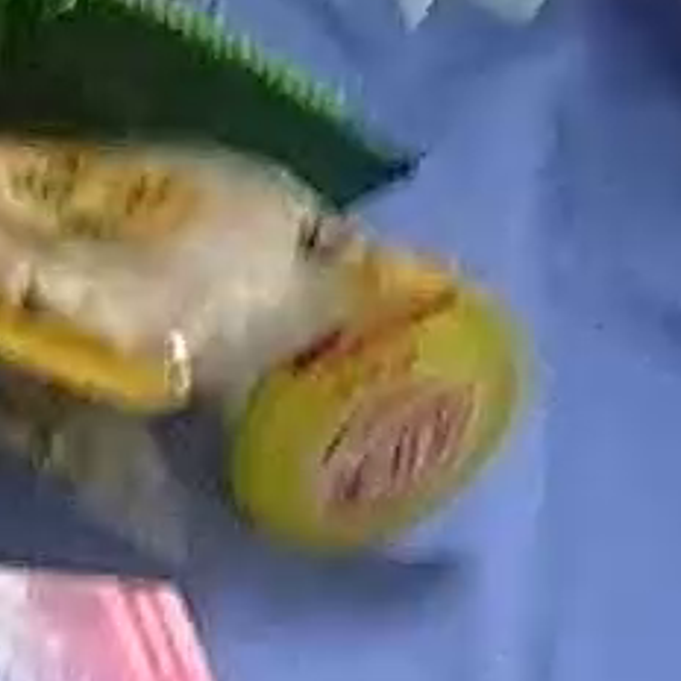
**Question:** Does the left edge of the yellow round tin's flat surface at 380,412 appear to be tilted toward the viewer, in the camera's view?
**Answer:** Yes

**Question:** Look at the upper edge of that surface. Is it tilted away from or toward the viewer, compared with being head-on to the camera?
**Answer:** Toward

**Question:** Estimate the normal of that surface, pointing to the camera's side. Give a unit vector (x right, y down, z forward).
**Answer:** (0.53, 0.40, -0.75)

